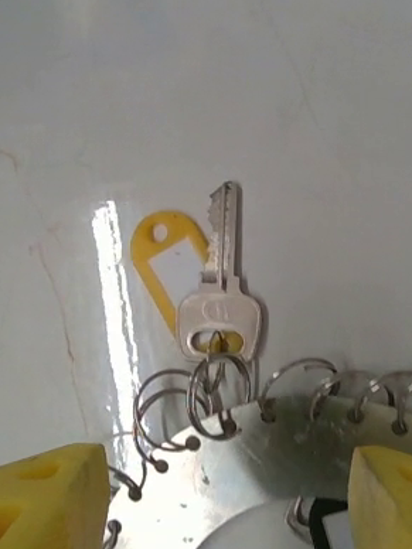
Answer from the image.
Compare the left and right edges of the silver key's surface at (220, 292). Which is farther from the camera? left
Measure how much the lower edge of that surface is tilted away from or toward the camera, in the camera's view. 3 degrees toward
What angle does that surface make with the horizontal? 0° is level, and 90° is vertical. 1 degree
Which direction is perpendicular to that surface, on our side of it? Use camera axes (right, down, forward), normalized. x=-0.23, y=-0.09, z=-0.97
